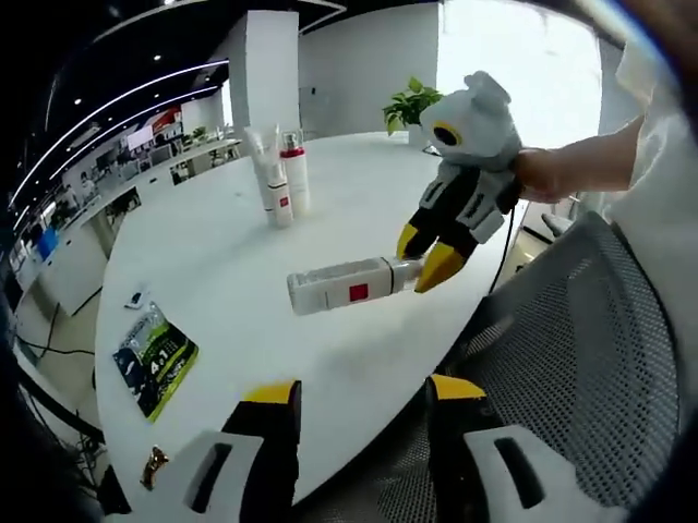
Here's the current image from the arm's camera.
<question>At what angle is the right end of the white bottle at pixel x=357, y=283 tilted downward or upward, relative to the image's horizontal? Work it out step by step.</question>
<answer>Ends: right x=424, y=269; left x=290, y=297
Result: 12 deg upward</answer>
